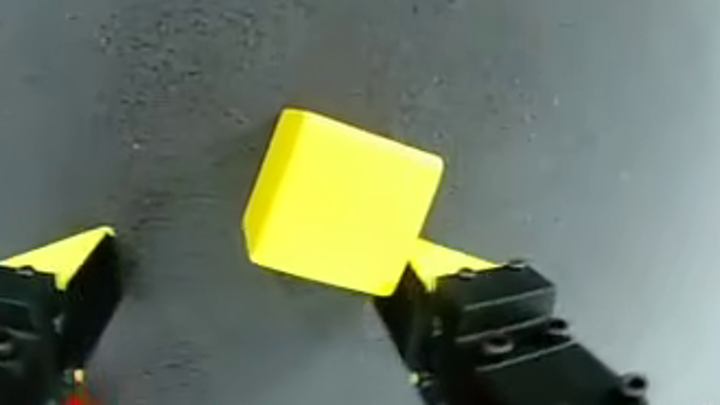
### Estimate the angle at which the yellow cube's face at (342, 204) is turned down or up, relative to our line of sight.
15° down

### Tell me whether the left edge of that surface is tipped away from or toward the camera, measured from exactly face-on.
toward

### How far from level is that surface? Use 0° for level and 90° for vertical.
2°

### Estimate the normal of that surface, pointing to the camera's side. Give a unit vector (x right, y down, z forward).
(0.29, 0.25, -0.92)

